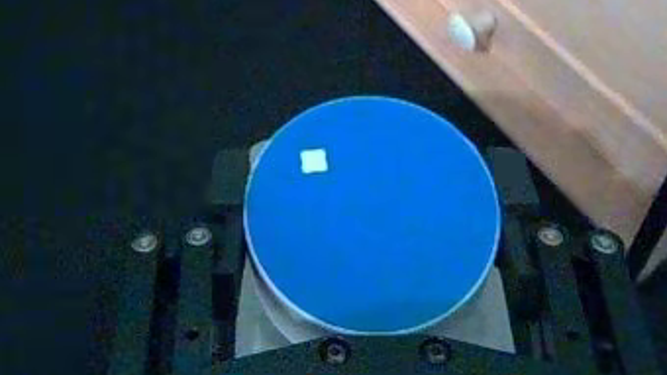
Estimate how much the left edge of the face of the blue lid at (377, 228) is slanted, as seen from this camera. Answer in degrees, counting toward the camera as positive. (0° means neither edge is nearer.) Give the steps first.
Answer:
Normal (right, down, forward): (-0.04, -0.51, -0.86)
Result: 0
